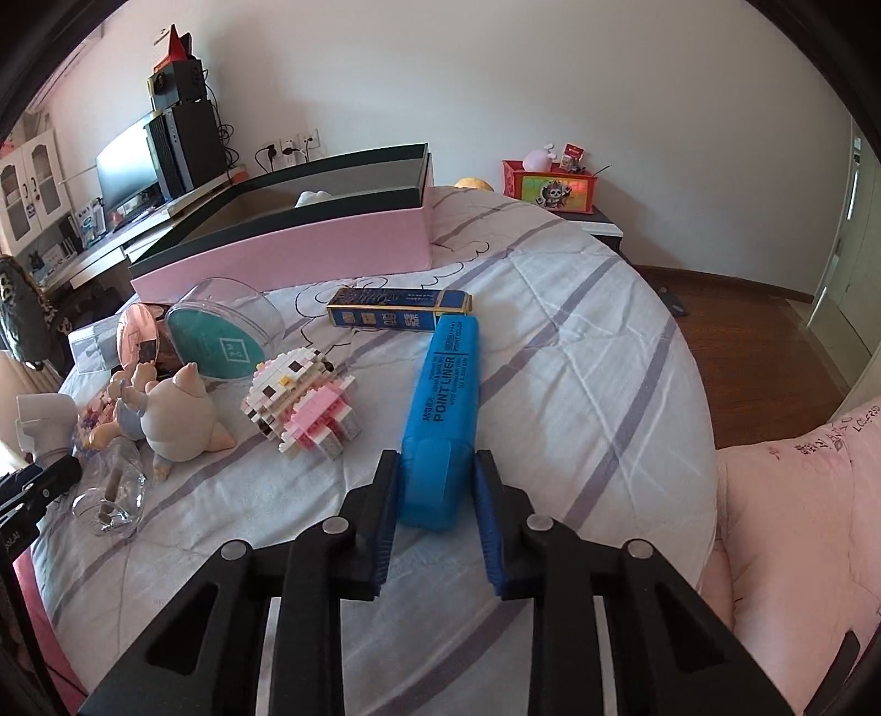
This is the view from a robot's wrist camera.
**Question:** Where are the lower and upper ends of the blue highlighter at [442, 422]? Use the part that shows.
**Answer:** [429, 529] and [455, 314]

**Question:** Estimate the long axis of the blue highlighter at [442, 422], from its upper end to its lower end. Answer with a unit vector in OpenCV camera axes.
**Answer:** [-0.10, 0.68, -0.72]

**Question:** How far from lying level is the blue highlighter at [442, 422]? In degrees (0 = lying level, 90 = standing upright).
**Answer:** 0 degrees

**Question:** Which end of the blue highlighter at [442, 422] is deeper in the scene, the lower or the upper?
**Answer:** upper

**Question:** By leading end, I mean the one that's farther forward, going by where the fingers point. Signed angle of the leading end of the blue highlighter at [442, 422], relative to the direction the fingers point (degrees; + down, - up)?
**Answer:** -32

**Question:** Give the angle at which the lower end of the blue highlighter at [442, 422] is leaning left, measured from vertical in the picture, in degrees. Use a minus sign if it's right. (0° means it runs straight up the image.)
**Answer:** 7

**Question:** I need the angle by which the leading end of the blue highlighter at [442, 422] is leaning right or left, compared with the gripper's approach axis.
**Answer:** right by 8 degrees

